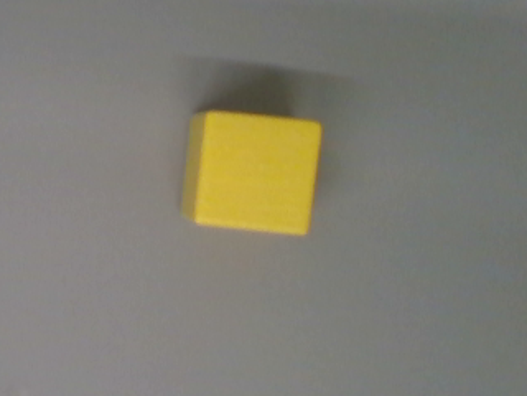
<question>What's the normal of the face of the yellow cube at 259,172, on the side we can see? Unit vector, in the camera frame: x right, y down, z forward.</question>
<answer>(0.20, 0.08, -0.98)</answer>
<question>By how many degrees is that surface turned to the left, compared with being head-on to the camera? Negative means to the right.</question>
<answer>-12</answer>
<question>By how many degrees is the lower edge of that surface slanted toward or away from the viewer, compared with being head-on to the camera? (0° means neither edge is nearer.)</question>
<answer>3 degrees away from the viewer</answer>
